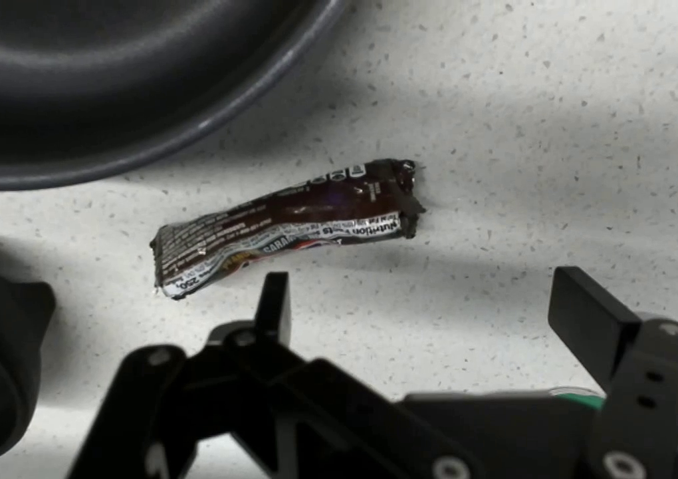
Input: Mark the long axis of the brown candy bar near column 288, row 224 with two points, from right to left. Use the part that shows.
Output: column 421, row 185 and column 149, row 264
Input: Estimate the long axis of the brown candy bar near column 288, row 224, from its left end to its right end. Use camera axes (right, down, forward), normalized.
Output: [0.96, -0.27, -0.09]
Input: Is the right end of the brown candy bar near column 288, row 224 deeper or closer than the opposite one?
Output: closer
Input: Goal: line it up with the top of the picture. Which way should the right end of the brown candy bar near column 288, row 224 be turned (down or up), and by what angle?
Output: turn it 16 degrees down
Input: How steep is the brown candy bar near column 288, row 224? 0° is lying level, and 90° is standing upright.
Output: 3 degrees
